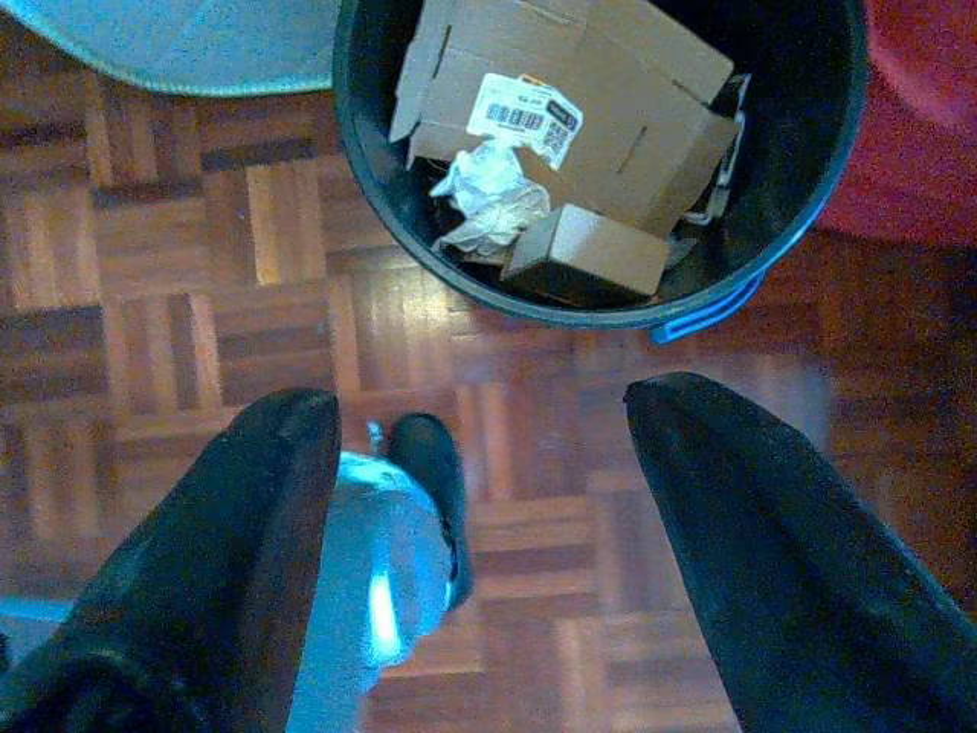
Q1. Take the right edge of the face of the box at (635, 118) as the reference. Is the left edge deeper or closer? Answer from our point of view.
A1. deeper

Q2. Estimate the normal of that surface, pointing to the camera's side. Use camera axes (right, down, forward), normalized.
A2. [-0.72, 0.27, -0.64]

